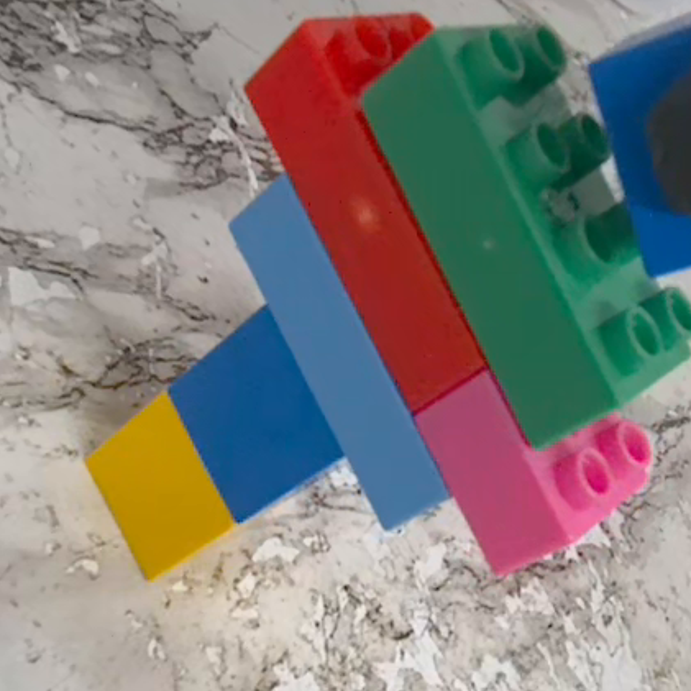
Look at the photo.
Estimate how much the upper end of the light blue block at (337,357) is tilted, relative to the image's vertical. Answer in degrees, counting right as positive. -28
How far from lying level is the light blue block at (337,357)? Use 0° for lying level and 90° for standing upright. 3 degrees
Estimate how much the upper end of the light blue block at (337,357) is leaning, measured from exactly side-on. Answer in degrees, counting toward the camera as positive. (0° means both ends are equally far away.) -1
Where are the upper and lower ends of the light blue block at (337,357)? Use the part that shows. (251,195) and (421,514)
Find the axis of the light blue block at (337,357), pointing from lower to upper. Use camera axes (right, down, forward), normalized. (-0.49, -0.87, 0.03)
